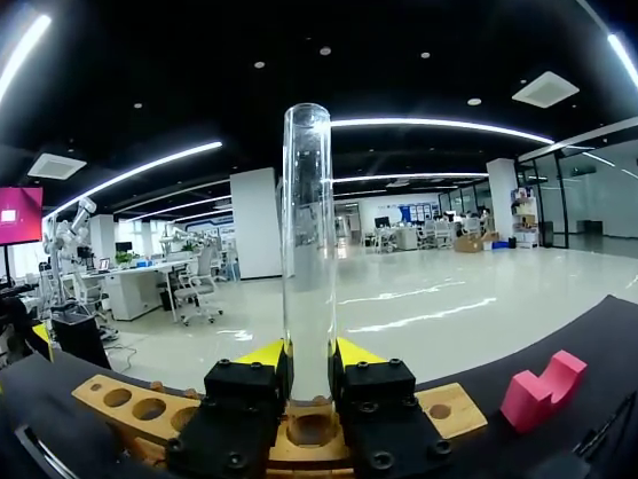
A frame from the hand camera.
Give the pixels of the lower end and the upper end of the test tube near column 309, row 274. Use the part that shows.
column 313, row 444 and column 308, row 103
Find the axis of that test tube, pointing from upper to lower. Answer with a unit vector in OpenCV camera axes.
[0.01, 1.00, -0.08]
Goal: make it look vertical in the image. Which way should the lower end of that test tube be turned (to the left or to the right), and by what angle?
turn it left by 1 deg
